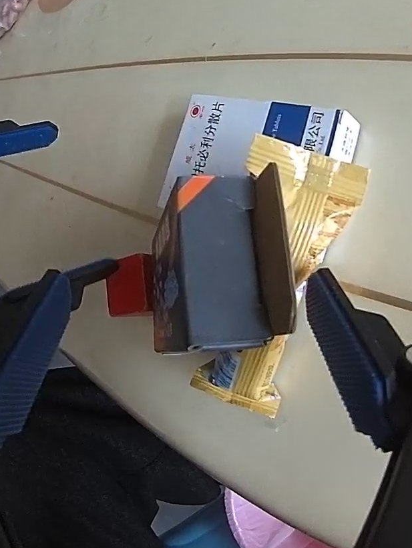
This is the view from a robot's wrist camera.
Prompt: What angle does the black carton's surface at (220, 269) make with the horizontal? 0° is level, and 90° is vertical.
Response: 45°

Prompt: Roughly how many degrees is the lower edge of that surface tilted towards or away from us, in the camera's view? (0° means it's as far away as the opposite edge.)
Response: 12° towards us

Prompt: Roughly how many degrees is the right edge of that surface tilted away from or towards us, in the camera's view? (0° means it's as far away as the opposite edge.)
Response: 8° away from us

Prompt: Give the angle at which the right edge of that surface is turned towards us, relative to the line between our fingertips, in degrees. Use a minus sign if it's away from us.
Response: -3

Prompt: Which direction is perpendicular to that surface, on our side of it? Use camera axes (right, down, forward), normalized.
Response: x=0.10, y=-0.19, z=-0.98

